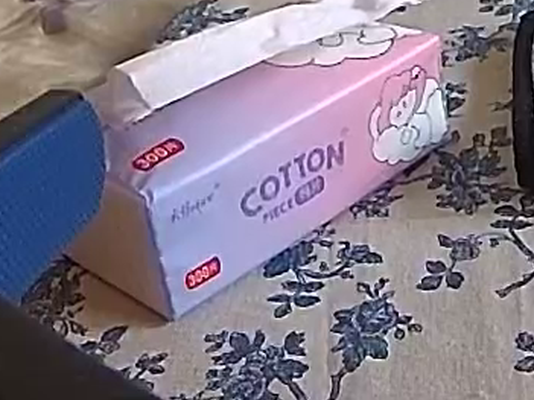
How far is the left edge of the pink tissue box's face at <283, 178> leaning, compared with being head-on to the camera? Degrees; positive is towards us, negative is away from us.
44
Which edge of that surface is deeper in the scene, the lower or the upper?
Lower.
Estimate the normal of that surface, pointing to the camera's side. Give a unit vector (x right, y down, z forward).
[0.66, 0.29, -0.69]
